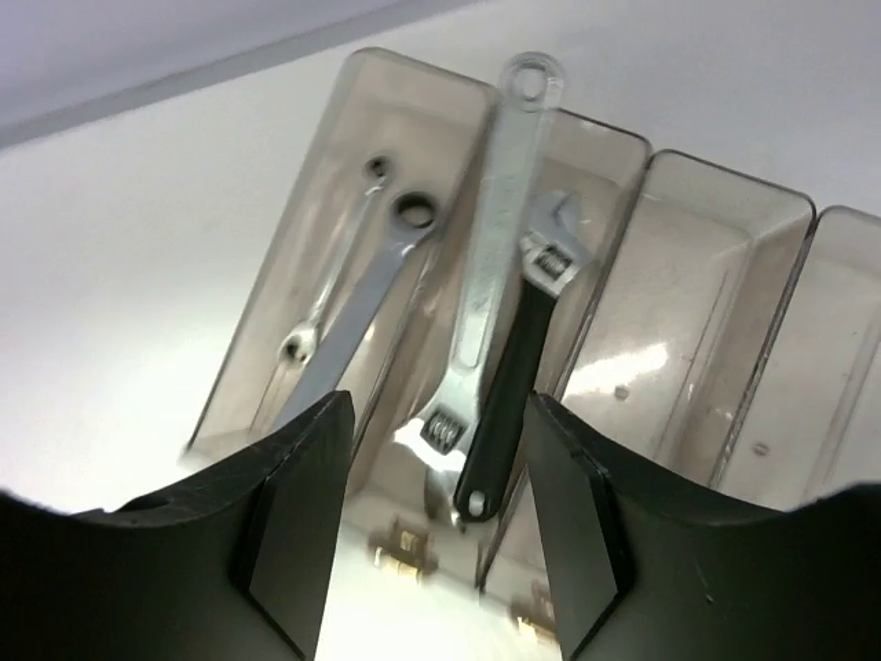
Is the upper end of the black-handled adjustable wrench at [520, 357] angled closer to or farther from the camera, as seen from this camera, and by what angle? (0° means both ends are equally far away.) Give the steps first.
Ends: upper [568, 192]; lower [470, 523]
Axis, lower to upper (right, down, forward): (0.31, -0.93, 0.18)
Result: farther by 11°
